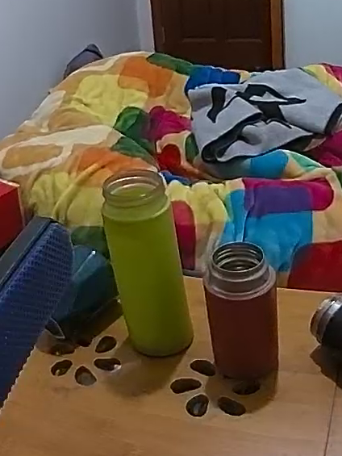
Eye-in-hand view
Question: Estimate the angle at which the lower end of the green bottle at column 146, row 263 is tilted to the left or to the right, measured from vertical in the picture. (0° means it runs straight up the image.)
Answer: right by 12 deg

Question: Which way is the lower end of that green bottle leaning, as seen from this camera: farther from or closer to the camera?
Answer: farther

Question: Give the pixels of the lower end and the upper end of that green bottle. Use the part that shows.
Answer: column 167, row 355 and column 128, row 170

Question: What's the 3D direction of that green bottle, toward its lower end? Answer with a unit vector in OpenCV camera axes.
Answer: (0.13, 0.86, 0.49)

